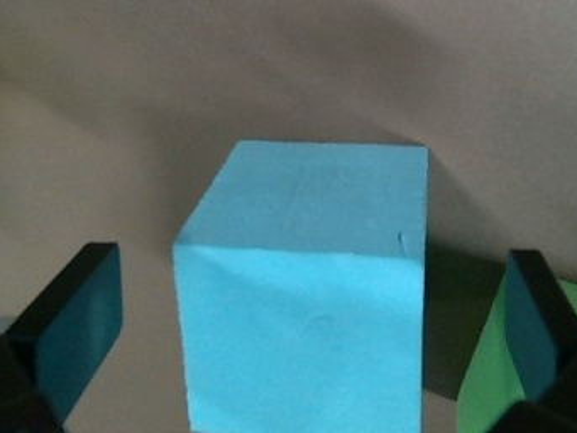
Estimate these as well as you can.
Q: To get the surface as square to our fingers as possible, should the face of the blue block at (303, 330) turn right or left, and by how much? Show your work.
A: Normal (right, down, forward): x=-0.19, y=0.48, z=-0.85
Fingers: x=0.10, y=-0.35, z=0.93
Result: turn it right by 6°
